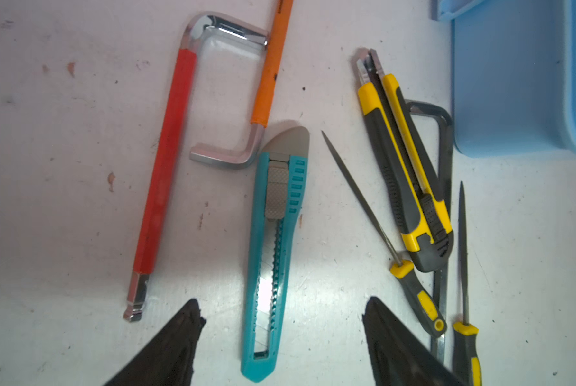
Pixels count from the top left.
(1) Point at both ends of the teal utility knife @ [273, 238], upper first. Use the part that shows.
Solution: [289, 124] and [253, 381]
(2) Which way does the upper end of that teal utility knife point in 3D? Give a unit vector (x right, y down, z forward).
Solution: x=0.15, y=-0.99, z=-0.05
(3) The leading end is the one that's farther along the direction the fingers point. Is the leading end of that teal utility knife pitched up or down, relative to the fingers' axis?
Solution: up
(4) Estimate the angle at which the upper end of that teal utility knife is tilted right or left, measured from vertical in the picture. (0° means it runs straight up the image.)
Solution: 8° right
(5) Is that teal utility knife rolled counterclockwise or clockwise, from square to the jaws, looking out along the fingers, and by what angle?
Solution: 10° clockwise
